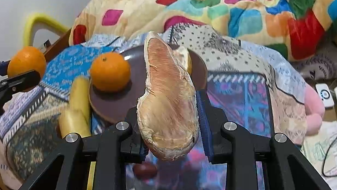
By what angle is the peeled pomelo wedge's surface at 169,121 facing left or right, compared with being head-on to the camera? 31 degrees right
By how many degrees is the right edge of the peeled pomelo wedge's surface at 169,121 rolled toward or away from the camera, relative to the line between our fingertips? 29 degrees away
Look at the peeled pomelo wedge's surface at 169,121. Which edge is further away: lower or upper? upper
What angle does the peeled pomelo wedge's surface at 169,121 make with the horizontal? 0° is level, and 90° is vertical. 37 degrees
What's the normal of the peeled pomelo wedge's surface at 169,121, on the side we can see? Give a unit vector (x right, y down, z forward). [0.47, -0.49, -0.74]
